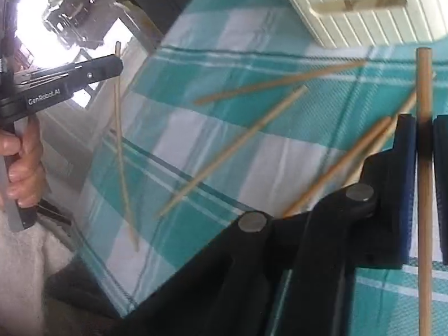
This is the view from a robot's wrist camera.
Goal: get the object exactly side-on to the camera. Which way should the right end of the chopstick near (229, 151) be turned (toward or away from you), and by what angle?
Turn it 18 degrees away from me.
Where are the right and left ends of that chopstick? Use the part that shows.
(305, 86) and (157, 215)
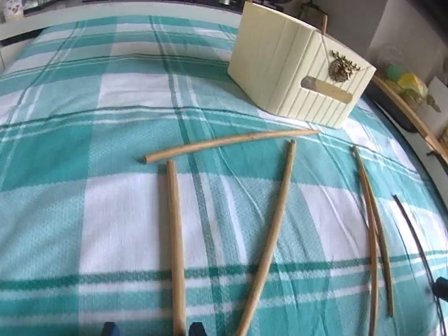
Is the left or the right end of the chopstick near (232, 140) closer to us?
The left end.
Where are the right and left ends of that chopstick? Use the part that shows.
(320, 131) and (144, 159)
